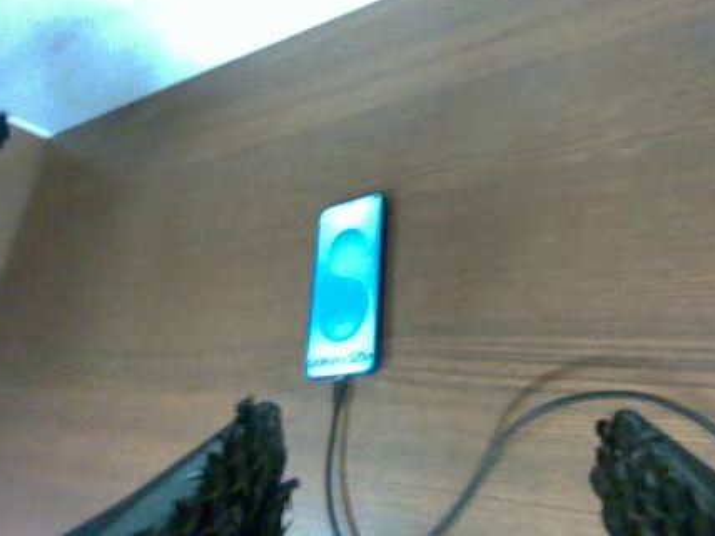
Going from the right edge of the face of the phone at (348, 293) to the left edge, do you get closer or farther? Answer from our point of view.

Farther

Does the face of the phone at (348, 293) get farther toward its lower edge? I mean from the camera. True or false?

False

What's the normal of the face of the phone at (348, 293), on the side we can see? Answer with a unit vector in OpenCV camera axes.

(-0.63, -0.28, -0.72)

